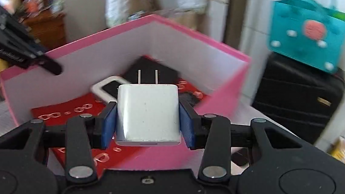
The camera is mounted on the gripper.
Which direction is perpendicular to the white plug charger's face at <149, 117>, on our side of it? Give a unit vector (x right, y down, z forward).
x=0.14, y=-0.38, z=-0.91
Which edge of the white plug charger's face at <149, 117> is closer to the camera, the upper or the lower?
lower
